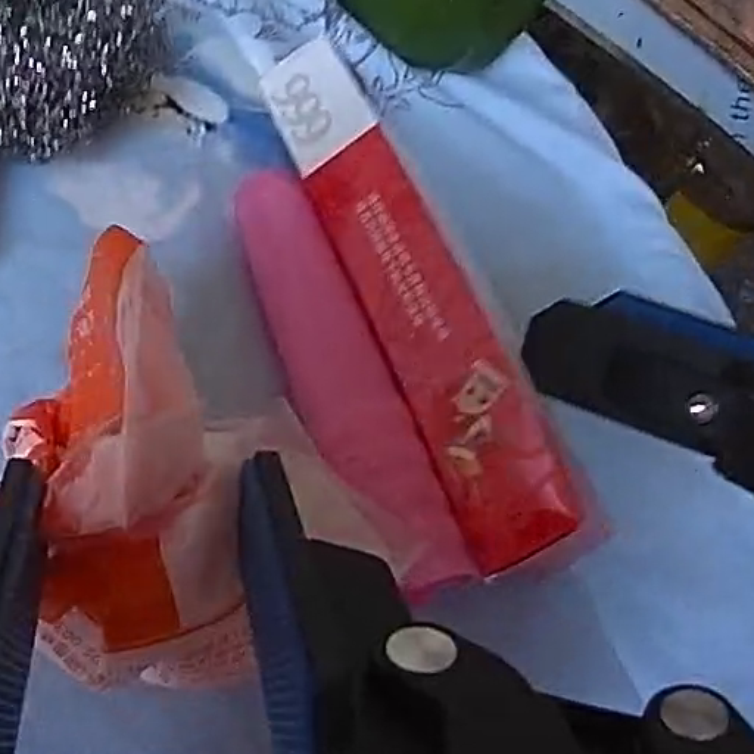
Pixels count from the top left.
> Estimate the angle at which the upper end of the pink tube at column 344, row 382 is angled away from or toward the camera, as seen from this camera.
away from the camera by 31 degrees
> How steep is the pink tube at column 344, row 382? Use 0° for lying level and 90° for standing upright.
7 degrees
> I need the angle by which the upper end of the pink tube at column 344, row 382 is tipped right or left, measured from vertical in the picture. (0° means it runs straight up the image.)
left by 25 degrees
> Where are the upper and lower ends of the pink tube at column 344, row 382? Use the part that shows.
column 244, row 172 and column 438, row 594
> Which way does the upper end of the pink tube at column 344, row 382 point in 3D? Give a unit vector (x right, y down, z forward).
[-0.39, -0.79, 0.47]
